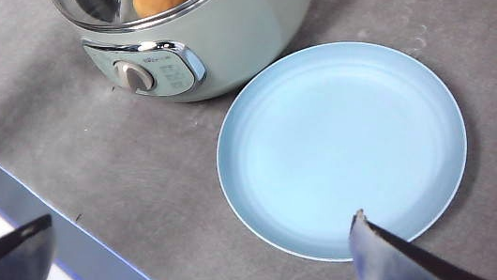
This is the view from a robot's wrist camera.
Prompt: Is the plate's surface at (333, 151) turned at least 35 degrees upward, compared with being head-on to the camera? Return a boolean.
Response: False

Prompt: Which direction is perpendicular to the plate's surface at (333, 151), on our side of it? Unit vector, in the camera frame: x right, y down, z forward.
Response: x=-0.28, y=-0.42, z=-0.86

